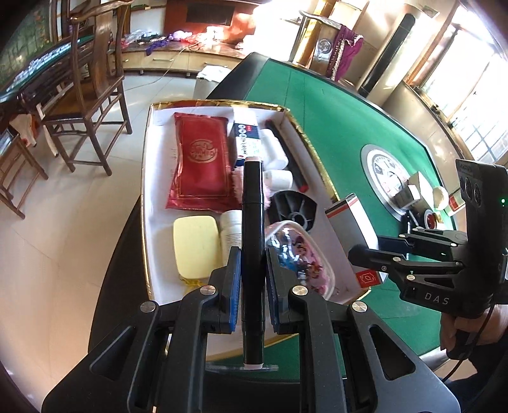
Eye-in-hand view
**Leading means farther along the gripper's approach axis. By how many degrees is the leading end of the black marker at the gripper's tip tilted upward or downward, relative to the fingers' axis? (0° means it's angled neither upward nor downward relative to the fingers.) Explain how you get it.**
Ends: upper column 254, row 157; lower column 252, row 368
Axis, lower to upper (right, down, forward): [0.01, -0.96, 0.29]
Fingers: [-0.02, -0.26, 0.97]
Result: 58 degrees up

